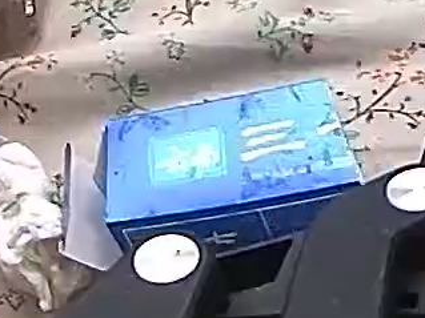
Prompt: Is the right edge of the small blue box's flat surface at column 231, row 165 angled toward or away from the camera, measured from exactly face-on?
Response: Toward

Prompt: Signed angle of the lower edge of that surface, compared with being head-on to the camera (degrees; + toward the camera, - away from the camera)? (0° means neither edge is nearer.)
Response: 34

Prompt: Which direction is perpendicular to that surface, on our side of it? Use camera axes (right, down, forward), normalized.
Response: x=-0.27, y=-0.55, z=-0.79

